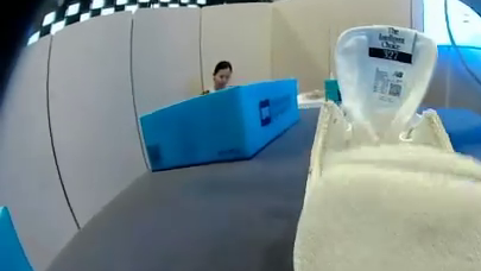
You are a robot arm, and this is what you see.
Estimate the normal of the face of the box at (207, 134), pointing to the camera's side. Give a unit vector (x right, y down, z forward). [-0.45, 0.27, -0.85]
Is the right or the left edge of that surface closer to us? right
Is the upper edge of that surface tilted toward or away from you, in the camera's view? toward
